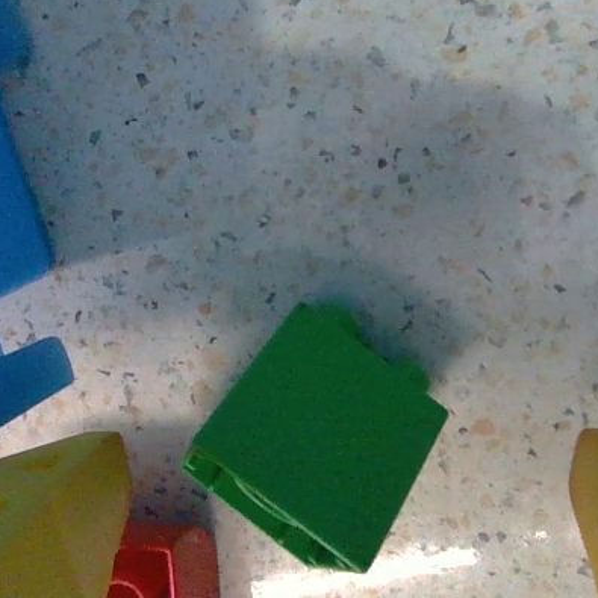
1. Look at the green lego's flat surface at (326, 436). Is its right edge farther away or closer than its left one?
farther away
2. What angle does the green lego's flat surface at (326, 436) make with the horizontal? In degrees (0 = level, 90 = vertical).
40 degrees
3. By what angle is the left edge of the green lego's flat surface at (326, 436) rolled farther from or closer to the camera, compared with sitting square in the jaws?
18 degrees closer
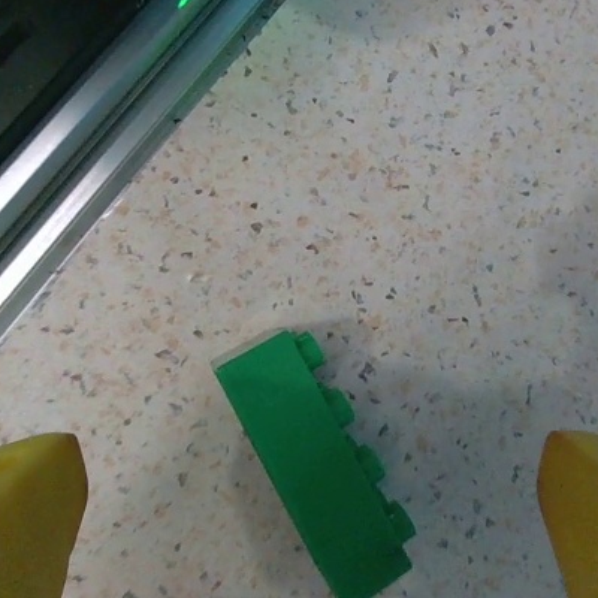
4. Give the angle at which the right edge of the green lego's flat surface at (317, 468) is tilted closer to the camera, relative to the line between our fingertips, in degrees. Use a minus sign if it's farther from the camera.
-1
